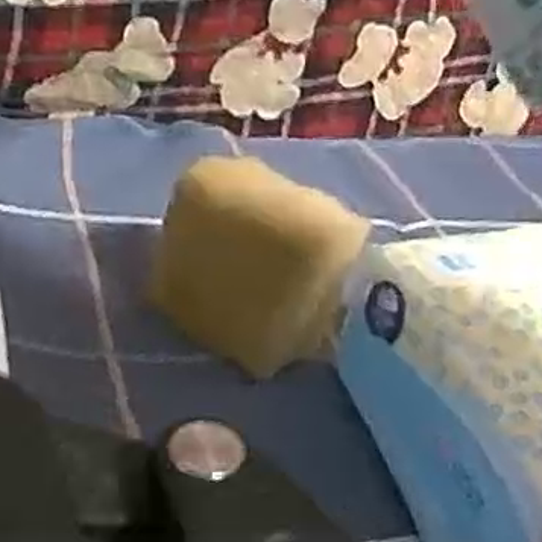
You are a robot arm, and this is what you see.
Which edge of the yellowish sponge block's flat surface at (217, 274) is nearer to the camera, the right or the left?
right
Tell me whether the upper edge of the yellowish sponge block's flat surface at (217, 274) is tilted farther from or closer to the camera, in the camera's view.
closer
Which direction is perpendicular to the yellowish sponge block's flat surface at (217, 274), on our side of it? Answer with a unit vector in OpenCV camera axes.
x=-0.57, y=0.29, z=-0.77
